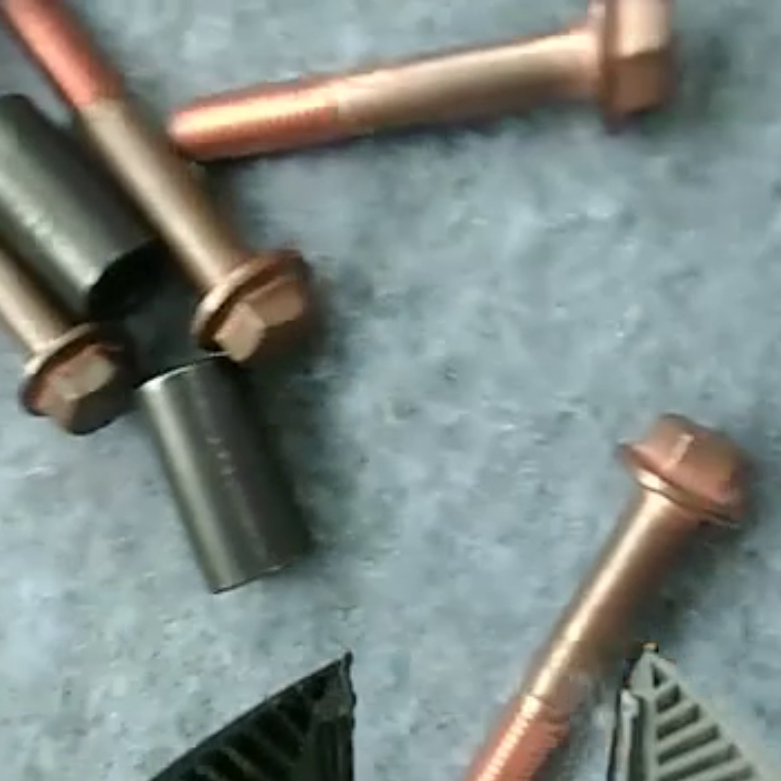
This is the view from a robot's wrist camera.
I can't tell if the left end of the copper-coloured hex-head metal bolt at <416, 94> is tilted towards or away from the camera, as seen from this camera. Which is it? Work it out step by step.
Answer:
Ends: left <169, 135>; right <672, 50>
Axis, right to left (right, down, forward): [-0.94, 0.07, 0.33]
Result: away from the camera
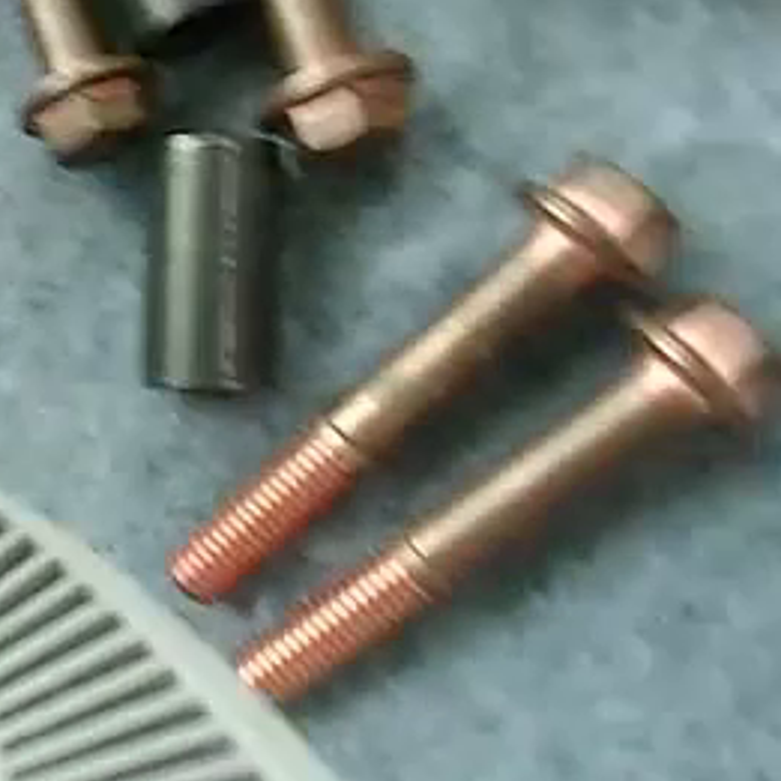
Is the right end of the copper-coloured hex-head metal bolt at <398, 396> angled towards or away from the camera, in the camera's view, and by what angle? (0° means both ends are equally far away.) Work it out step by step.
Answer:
Ends: right <637, 183>; left <180, 588>
Axis, left to right (right, down, forward): [0.72, -0.69, -0.06]
Result: 3° towards the camera
